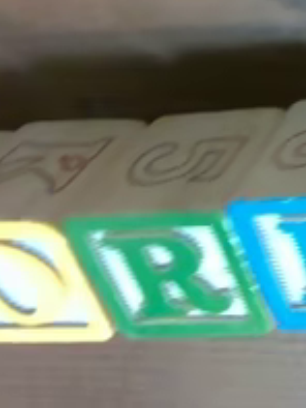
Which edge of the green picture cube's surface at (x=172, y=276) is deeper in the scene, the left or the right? Left.
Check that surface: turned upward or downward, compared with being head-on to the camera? Down.
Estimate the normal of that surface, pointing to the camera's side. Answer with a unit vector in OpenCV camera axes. x=-0.46, y=0.62, z=-0.64
